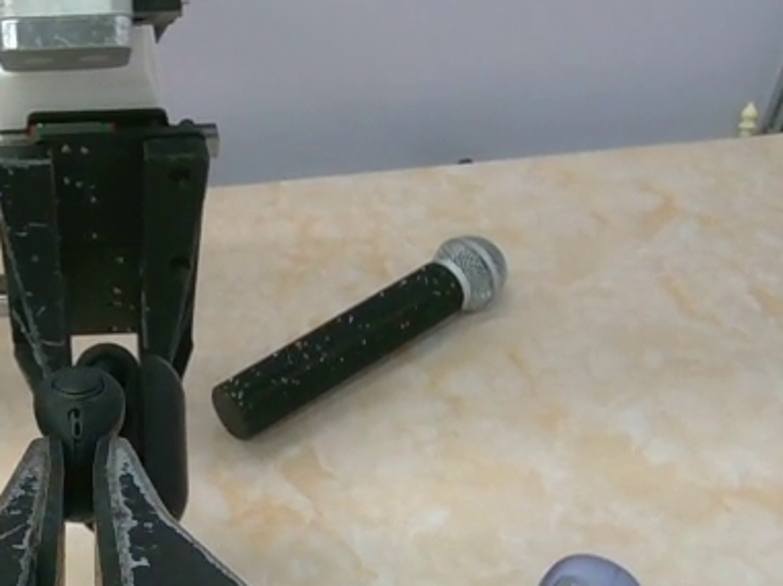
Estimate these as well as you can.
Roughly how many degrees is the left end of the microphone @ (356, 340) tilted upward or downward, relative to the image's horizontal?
31 deg down
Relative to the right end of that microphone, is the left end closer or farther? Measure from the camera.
closer
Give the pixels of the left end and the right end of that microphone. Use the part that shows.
(220, 420) and (502, 254)
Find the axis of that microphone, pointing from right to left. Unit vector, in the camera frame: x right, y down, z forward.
(-0.71, 0.43, -0.56)
